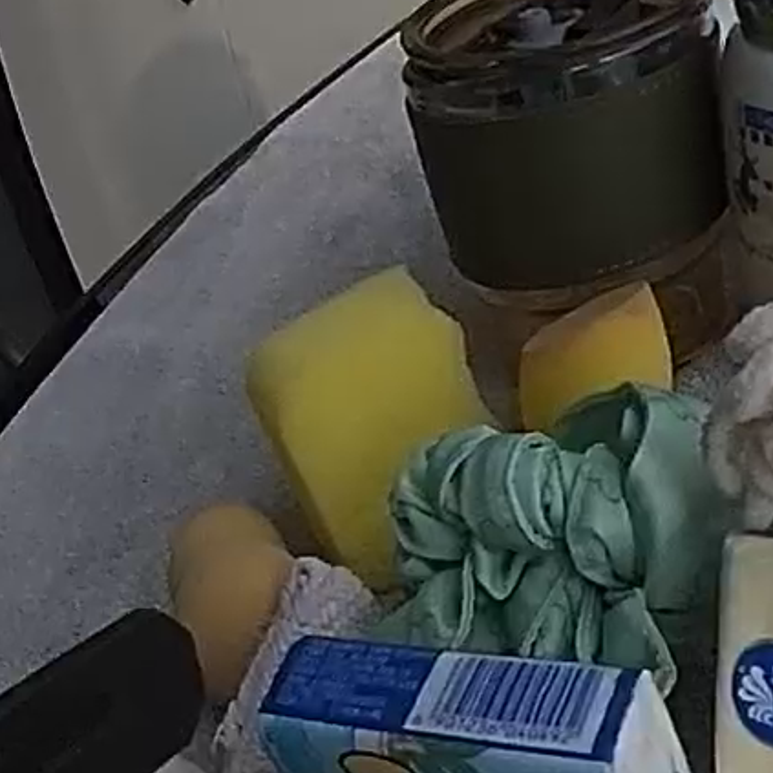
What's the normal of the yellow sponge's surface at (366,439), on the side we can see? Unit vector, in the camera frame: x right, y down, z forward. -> x=0.39, y=0.23, z=-0.89
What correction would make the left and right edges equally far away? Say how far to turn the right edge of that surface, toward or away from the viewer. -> Turn it 23 deg toward the viewer.
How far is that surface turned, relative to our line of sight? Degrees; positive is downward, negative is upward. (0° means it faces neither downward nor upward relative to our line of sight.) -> 16
